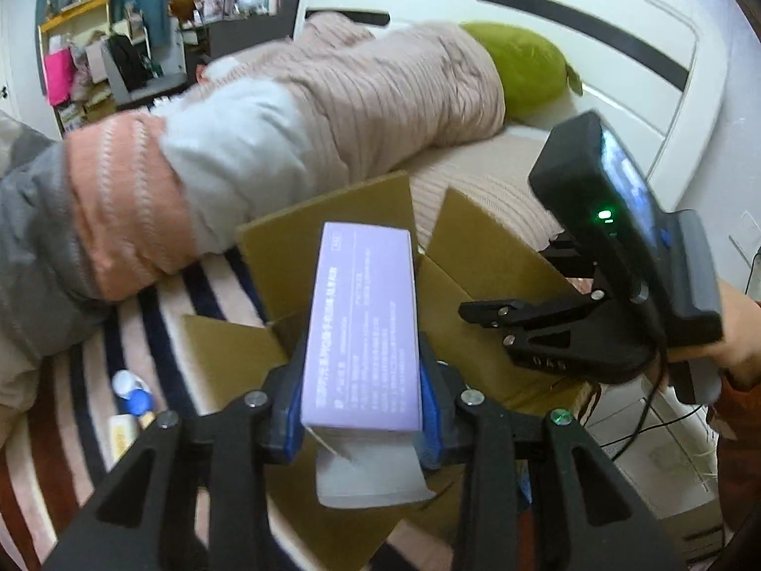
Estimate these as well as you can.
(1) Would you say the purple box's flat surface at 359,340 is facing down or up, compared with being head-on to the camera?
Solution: up
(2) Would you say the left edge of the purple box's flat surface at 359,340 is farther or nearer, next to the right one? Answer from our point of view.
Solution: nearer
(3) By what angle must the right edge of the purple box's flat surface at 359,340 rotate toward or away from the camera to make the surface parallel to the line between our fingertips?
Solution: turn it 9 deg toward the camera
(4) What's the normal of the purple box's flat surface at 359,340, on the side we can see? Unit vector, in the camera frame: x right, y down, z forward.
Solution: x=0.21, y=-0.53, z=-0.82
